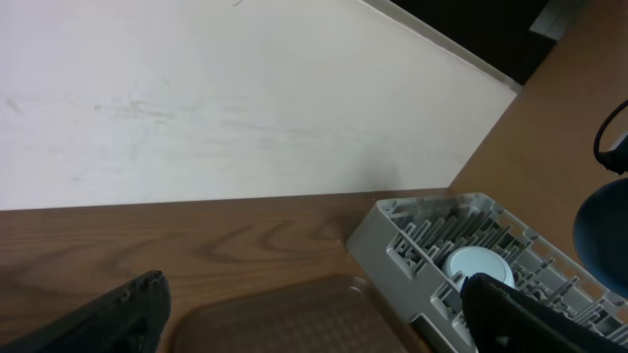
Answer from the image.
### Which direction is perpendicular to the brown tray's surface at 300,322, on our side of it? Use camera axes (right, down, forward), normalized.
x=0.41, y=-0.79, z=-0.46

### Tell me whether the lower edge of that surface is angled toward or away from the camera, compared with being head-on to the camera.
Toward

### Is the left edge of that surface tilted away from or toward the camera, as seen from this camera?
Toward

